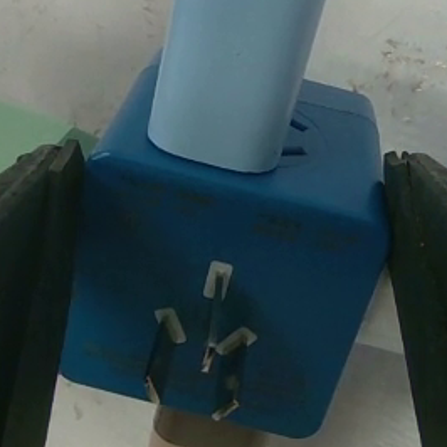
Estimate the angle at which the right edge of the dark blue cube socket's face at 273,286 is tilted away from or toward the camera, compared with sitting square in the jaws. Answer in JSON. {"direction": "toward", "degrees": 8}
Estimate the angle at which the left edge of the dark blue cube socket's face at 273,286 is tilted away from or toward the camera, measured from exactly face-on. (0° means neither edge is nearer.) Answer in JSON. {"direction": "away", "degrees": 7}
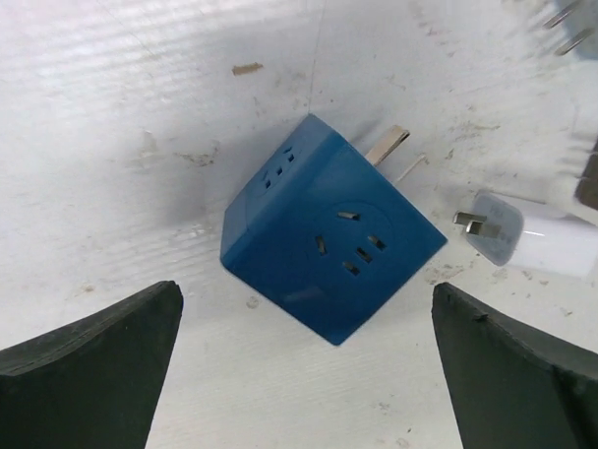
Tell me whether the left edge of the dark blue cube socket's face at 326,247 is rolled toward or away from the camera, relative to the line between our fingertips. Toward.
